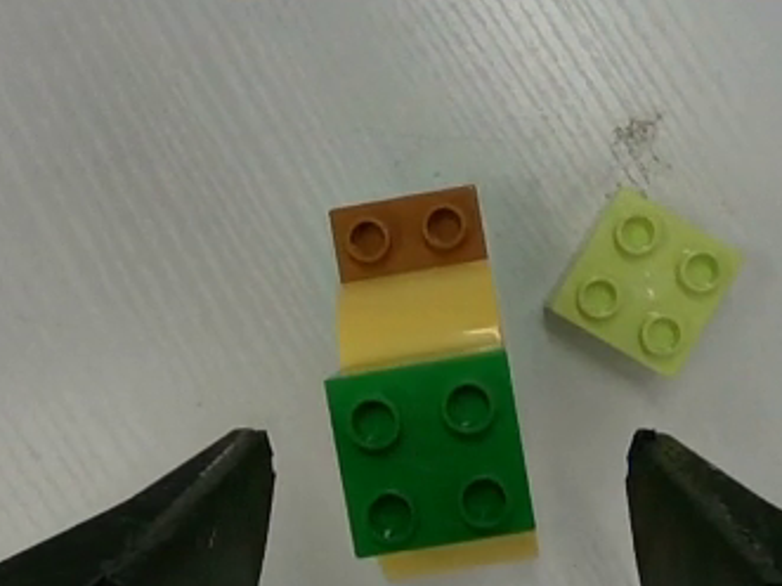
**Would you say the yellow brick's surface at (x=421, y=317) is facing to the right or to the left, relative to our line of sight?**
To the left

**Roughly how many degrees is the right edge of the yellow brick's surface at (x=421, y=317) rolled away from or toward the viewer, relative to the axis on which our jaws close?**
9° toward the viewer

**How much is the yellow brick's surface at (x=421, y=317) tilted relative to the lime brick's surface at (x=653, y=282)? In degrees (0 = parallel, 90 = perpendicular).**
51°

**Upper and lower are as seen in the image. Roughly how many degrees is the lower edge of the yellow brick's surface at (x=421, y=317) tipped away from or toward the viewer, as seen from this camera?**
49° toward the viewer

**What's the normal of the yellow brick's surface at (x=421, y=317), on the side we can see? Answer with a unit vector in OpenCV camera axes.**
x=-0.21, y=-0.76, z=-0.61

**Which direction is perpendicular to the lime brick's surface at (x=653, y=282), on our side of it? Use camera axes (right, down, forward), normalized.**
x=-0.10, y=0.01, z=-1.00

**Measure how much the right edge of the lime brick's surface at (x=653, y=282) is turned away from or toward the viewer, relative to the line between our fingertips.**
1° toward the viewer

